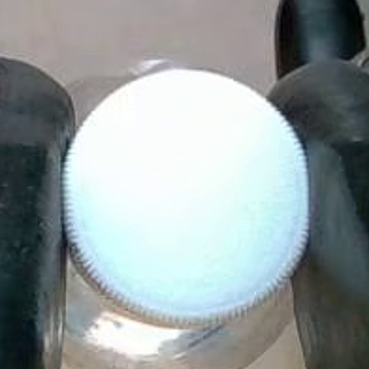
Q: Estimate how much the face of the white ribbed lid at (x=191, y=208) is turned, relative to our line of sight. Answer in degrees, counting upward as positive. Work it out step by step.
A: Normal (right, down, forward): (0.07, -0.29, -0.95)
Result: 16
